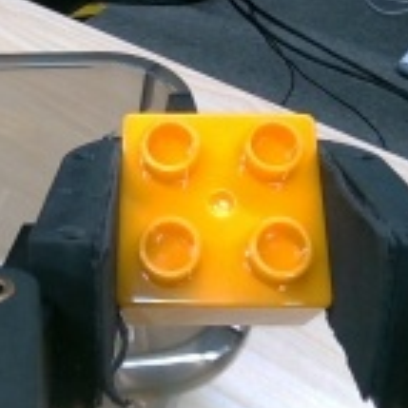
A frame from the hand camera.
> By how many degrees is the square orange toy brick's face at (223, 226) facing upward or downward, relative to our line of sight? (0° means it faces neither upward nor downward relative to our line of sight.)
upward by 20°
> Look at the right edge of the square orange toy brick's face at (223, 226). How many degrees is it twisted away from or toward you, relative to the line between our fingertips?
0°
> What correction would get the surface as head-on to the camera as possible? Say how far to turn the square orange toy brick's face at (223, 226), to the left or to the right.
turn it to the left by 6°
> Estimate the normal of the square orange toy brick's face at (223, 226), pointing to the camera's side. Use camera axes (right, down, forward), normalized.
[0.07, -0.37, -0.93]
